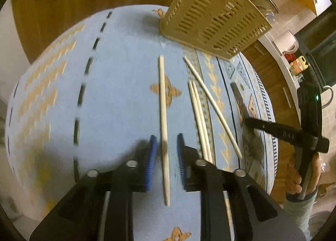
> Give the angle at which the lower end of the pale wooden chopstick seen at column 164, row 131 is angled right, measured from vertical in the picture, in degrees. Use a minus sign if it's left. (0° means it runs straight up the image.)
3
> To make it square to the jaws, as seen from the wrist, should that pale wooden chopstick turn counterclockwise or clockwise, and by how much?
turn it clockwise by 4°
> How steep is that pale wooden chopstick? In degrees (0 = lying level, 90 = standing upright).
0°
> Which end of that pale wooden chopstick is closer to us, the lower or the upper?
lower
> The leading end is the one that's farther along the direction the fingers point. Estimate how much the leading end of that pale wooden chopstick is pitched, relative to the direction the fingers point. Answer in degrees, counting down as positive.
-54
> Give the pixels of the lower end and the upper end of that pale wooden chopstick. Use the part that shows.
column 168, row 206 and column 161, row 55
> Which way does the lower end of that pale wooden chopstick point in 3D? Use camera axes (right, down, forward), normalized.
(0.05, 0.97, -0.25)
